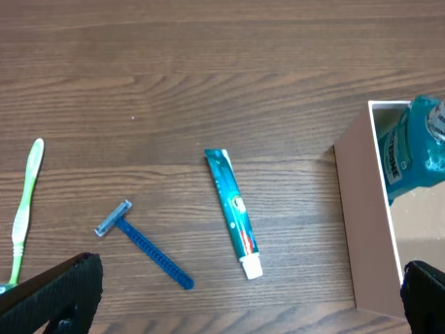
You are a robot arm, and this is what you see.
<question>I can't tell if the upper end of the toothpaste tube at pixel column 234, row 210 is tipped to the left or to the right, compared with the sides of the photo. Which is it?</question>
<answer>Left</answer>
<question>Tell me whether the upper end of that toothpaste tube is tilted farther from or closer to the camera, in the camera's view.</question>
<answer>Farther</answer>
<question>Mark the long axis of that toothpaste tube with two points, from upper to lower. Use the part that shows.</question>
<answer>column 214, row 146 and column 255, row 278</answer>
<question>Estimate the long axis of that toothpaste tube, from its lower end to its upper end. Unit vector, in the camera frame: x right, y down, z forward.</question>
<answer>[-0.28, -0.90, 0.33]</answer>
